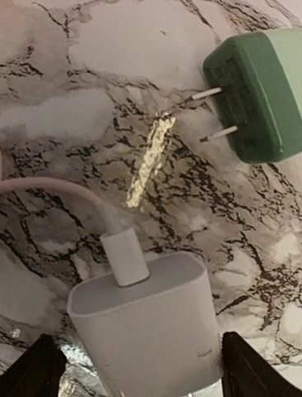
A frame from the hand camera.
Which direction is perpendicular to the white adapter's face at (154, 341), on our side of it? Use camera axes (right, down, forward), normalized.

x=0.16, y=0.00, z=-0.99

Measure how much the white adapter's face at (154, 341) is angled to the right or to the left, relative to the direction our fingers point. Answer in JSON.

{"direction": "right", "degrees": 7}

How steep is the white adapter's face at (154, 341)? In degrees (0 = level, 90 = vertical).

6°.

